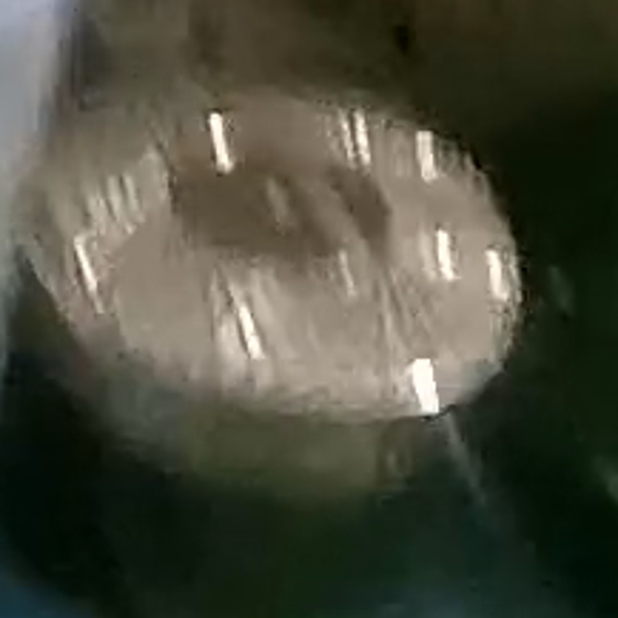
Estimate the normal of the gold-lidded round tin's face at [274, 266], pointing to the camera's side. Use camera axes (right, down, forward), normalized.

[0.26, -0.66, -0.70]

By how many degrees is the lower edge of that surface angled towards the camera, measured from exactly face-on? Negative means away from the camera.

44

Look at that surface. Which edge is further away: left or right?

The right edge

